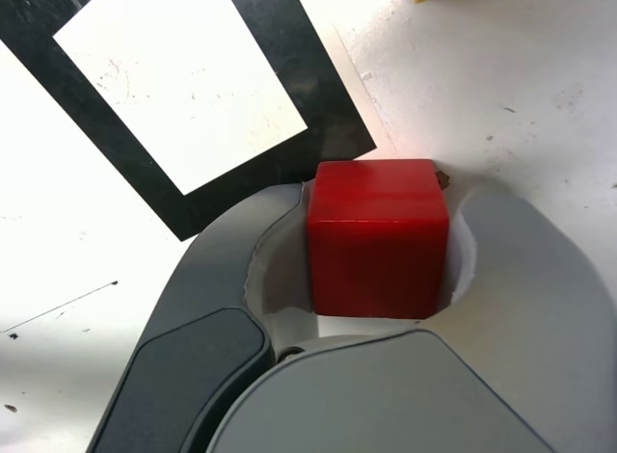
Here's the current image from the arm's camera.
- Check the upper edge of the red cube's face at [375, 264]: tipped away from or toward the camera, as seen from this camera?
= Toward
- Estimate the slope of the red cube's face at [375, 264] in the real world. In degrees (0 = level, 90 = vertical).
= 5°
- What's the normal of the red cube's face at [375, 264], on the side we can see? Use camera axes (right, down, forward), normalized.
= [-0.13, 0.49, -0.86]
